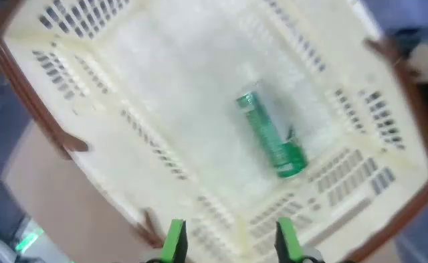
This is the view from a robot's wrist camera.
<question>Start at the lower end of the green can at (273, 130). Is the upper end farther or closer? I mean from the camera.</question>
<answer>closer</answer>
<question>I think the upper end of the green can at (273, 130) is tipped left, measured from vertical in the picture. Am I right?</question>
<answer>yes</answer>
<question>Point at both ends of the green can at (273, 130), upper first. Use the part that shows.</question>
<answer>(250, 86) and (295, 174)</answer>
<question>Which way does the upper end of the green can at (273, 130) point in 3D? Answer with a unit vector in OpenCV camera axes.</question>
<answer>(-0.50, -0.85, -0.14)</answer>
